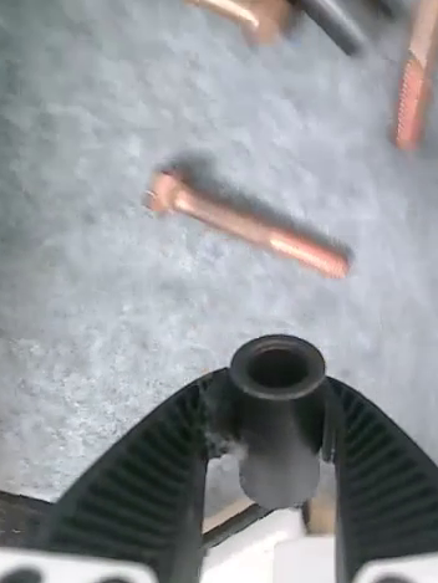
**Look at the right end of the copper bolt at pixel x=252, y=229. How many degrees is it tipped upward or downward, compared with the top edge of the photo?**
23 degrees down

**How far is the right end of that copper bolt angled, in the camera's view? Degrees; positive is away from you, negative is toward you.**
7

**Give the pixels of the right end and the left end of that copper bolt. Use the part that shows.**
x=348, y=269 and x=150, y=187

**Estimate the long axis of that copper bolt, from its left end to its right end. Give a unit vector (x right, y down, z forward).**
x=0.93, y=0.36, z=0.10

